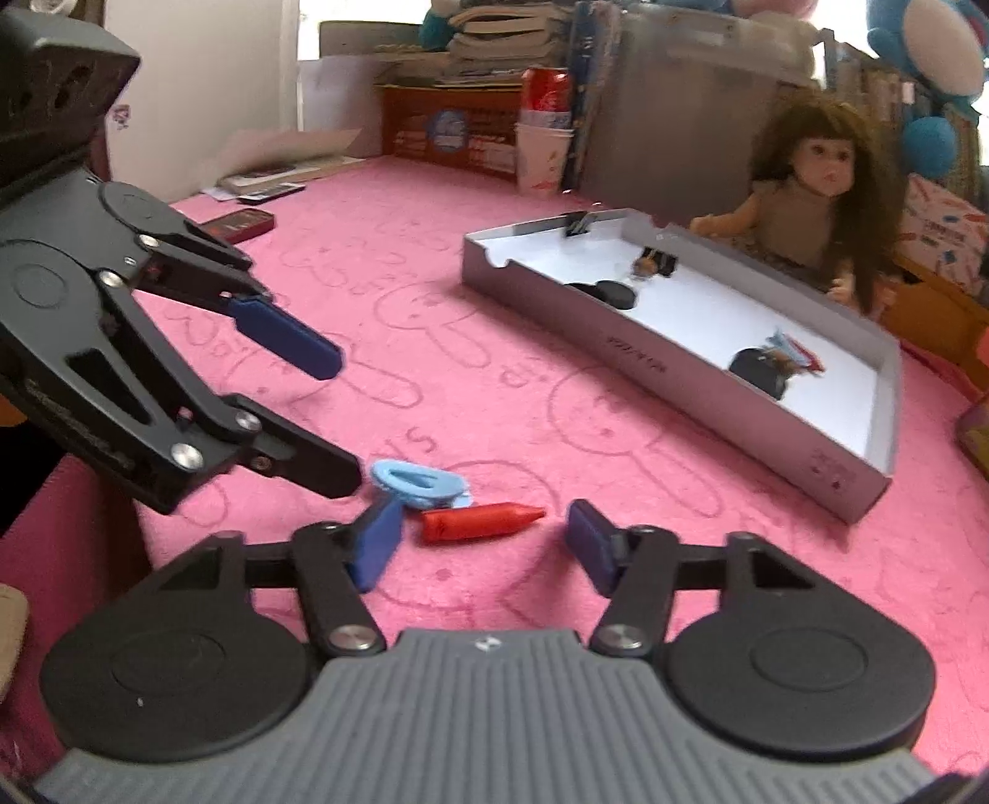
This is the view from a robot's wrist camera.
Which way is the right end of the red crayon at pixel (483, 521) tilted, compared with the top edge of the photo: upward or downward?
Upward.

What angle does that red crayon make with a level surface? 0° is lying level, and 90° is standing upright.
0 degrees.

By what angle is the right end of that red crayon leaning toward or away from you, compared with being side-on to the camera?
Away from me by 11 degrees.

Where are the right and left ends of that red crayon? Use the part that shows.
(546, 511) and (420, 530)

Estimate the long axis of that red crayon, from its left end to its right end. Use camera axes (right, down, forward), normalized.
(0.97, -0.10, 0.24)

